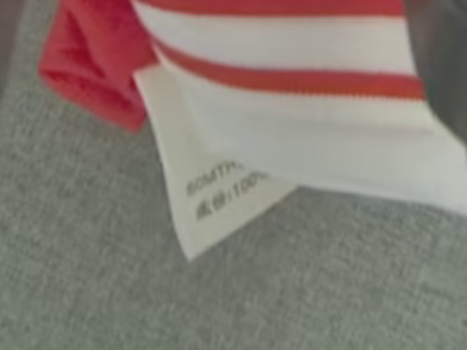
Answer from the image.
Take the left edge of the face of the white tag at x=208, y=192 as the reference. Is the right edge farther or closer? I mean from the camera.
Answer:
Farther
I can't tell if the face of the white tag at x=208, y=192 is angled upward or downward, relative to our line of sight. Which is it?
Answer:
Down
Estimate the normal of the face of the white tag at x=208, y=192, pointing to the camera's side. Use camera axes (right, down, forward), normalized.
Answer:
[0.48, 0.38, -0.79]
